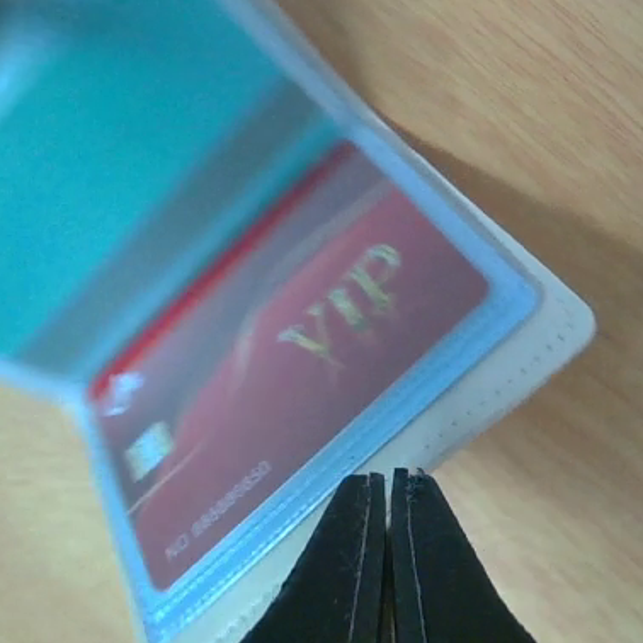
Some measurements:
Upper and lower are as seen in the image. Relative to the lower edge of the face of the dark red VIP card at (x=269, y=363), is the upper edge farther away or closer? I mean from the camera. farther away
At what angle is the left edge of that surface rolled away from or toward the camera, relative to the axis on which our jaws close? 26° away from the camera
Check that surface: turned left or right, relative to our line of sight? left
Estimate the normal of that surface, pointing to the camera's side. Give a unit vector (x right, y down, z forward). [-0.53, -0.31, -0.79]
